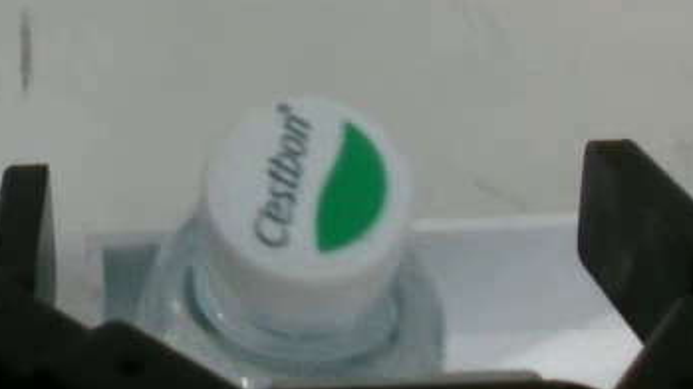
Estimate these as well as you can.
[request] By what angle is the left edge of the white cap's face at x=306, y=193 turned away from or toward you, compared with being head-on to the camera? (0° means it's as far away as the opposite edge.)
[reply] Toward me by 5 deg.
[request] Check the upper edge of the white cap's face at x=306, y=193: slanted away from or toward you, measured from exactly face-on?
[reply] Away from me.
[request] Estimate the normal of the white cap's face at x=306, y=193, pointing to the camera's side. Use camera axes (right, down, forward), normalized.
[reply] x=0.11, y=-0.43, z=-0.90
